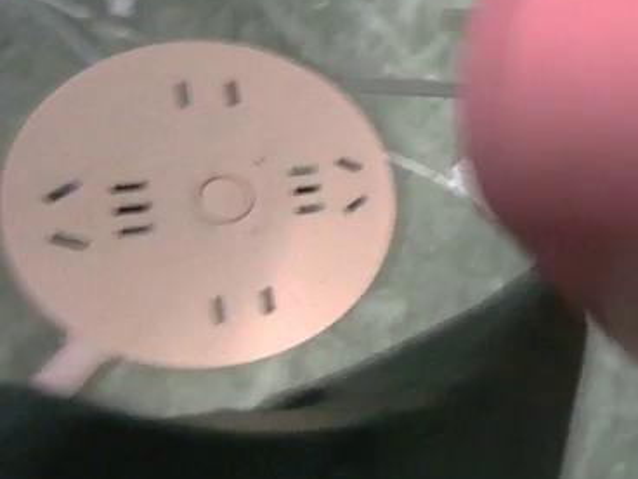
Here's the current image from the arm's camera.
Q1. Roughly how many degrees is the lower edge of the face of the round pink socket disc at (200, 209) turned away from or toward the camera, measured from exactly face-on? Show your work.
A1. Normal (right, down, forward): (0.24, -0.11, -0.97)
Result: Toward the camera by 8°

